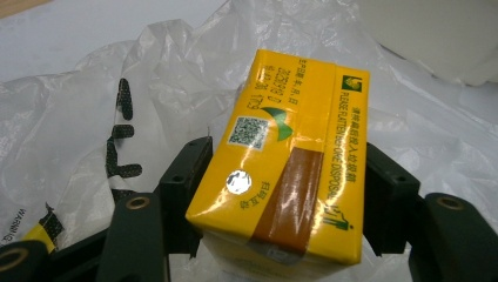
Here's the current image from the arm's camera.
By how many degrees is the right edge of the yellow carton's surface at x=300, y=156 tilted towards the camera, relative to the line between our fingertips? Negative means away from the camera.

-1

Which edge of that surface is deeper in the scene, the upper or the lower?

Upper

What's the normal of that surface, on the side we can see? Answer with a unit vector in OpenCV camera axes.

x=0.02, y=-0.52, z=-0.85

